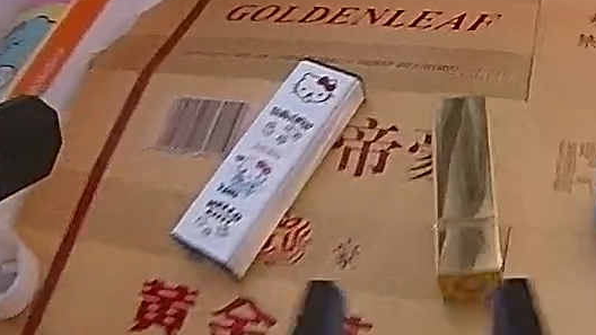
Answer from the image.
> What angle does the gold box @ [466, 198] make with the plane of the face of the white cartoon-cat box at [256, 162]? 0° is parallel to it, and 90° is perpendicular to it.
6 deg
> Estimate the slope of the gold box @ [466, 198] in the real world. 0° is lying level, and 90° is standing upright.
1 deg
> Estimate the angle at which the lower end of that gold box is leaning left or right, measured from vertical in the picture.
3 deg right
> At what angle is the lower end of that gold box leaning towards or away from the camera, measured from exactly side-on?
37 deg towards
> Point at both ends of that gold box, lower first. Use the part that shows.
[470, 300] and [461, 97]
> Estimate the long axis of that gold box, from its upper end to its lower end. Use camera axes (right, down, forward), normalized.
(-0.12, 0.78, -0.62)
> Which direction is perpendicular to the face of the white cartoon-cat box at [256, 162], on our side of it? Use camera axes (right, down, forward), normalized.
(-0.25, -0.54, -0.80)
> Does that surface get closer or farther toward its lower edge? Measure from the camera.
Closer
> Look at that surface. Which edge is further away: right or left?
Left
